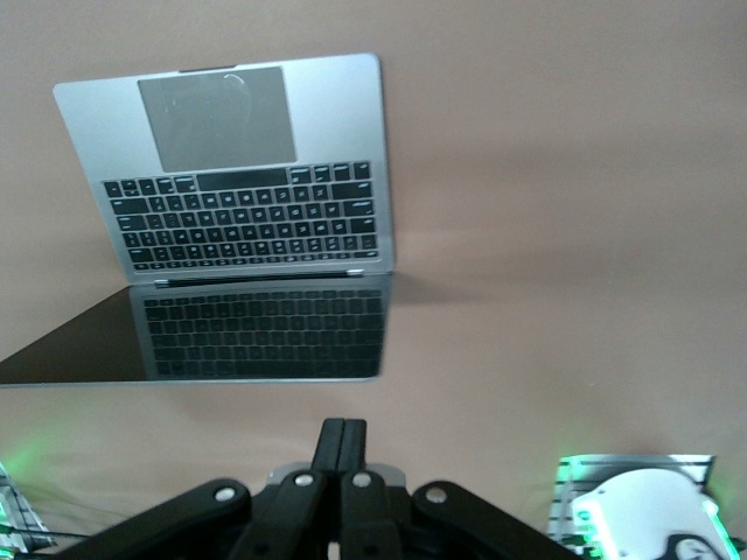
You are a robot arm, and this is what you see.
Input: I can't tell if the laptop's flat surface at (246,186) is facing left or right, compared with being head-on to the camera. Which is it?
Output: Left.
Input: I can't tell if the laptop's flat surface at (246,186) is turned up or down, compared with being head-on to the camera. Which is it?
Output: Down.
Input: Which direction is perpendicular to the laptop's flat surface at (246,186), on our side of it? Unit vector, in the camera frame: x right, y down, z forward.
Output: [-0.07, 0.46, -0.88]
